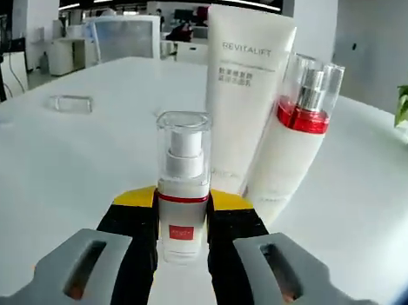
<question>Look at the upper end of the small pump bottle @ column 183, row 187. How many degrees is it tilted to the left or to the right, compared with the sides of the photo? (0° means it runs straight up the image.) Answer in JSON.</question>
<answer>{"direction": "right", "degrees": 3}</answer>
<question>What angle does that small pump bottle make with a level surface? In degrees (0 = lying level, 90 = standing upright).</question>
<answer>71 degrees</answer>
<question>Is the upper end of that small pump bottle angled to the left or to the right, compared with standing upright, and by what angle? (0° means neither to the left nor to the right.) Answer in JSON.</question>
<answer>{"direction": "left", "degrees": 5}</answer>
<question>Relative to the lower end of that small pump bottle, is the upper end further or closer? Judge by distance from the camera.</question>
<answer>closer</answer>
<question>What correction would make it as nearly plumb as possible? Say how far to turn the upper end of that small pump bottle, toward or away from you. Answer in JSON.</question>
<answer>{"turn": "toward", "degrees": 19}</answer>
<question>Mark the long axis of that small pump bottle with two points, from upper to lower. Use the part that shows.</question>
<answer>column 187, row 111 and column 179, row 262</answer>
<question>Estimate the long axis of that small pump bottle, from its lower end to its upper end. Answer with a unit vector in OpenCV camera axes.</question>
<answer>[0.06, -0.94, -0.32]</answer>
